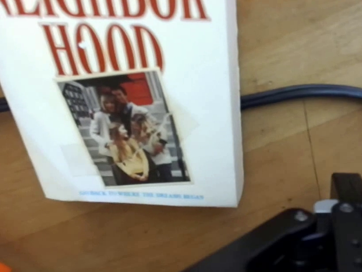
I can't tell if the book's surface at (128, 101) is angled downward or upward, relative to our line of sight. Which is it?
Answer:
Down
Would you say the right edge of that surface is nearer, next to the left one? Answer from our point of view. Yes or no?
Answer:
Yes
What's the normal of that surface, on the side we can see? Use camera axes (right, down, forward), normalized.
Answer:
x=-0.29, y=0.42, z=-0.86
